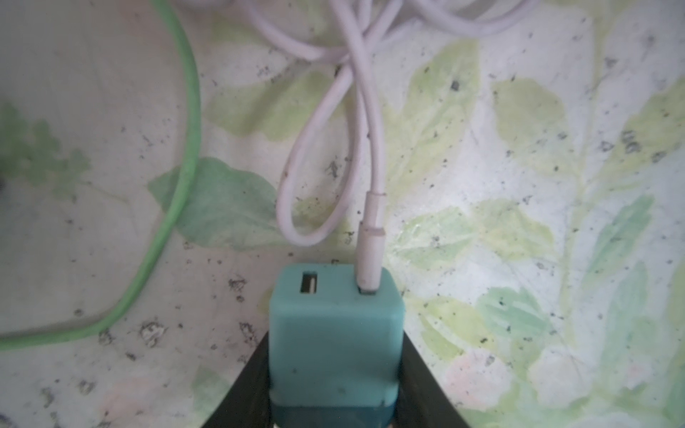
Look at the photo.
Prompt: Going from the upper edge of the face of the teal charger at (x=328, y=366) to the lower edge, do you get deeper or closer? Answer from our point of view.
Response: deeper

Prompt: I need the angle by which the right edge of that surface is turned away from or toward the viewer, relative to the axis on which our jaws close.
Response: away by 1 deg

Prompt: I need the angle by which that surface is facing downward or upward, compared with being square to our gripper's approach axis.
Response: up by 16 deg

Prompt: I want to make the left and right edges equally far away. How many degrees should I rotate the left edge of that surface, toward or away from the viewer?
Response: turn it away from the viewer by 1 deg

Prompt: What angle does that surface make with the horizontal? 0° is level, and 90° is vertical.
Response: 6 deg

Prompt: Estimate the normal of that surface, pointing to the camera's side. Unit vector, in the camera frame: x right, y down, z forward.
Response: [0.06, 0.21, -0.98]

